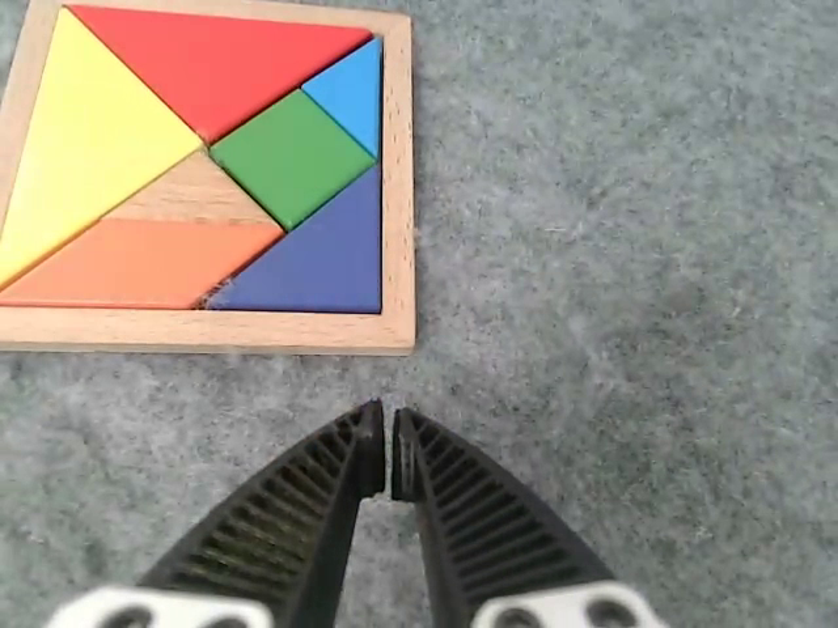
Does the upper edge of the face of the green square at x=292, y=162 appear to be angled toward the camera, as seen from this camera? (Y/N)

N

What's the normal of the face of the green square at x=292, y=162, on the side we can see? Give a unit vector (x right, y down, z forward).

[0.10, -0.31, -0.94]

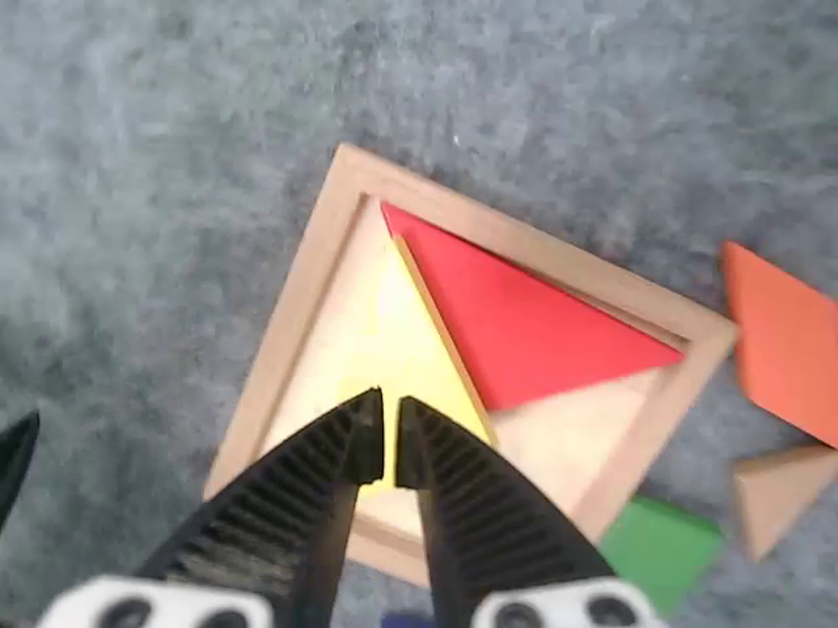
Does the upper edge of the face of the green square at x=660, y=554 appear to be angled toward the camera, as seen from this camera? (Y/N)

Y

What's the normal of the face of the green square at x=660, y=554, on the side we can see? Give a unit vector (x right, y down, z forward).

[-0.10, 0.32, -0.94]

